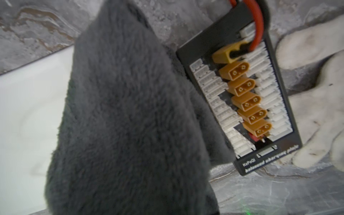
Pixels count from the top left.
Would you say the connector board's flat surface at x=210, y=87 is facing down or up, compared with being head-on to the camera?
Down
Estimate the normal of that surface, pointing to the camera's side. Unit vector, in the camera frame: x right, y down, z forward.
(0.01, 0.31, -0.95)
